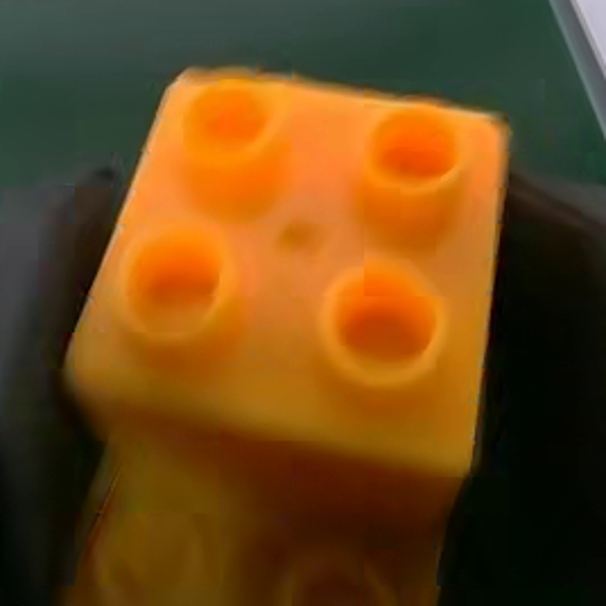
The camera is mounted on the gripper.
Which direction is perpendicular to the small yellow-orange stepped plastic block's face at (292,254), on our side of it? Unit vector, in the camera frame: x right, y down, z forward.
[-0.01, -0.39, -0.92]
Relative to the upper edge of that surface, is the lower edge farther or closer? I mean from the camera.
Closer.
